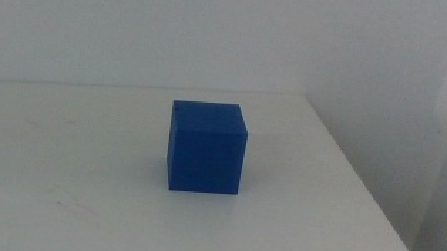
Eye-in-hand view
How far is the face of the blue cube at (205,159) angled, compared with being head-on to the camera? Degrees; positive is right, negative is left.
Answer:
4
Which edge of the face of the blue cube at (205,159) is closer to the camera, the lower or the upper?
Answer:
Upper
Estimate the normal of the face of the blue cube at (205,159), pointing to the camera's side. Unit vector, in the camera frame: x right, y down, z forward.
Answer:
(0.08, 0.43, -0.90)
